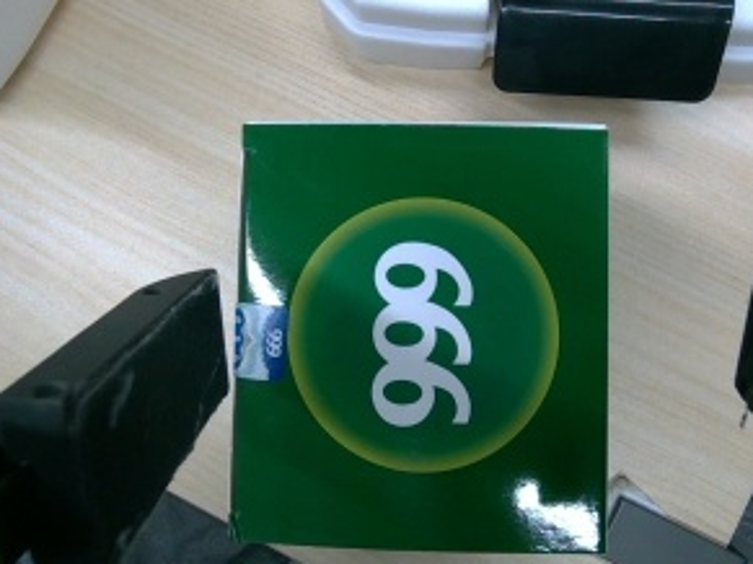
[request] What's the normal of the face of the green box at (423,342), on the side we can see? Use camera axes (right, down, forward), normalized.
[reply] (-0.12, 0.00, -0.99)
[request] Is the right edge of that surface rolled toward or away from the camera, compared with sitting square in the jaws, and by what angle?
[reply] toward the camera by 2°
